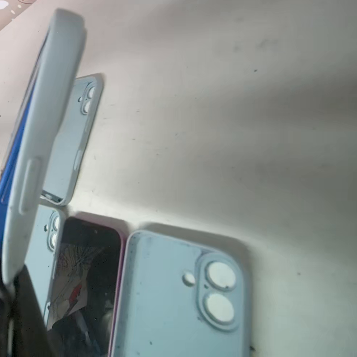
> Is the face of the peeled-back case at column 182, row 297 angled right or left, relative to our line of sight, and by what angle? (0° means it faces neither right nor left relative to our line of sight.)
Left by 22°.
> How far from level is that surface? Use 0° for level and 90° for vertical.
2°.
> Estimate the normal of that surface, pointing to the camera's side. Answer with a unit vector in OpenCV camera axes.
x=-0.37, y=-0.23, z=-0.90
